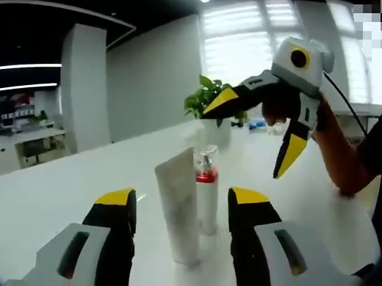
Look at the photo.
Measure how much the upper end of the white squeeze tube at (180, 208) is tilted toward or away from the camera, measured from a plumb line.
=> 2 deg away from the camera
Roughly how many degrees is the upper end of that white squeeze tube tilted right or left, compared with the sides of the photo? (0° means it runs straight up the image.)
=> 8 deg left
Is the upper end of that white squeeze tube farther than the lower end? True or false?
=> false
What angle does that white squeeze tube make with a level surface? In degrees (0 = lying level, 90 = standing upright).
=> 87 deg
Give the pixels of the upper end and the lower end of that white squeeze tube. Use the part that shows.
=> (172, 149) and (188, 264)
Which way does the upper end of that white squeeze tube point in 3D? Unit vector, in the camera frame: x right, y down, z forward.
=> (-0.10, -0.97, -0.24)
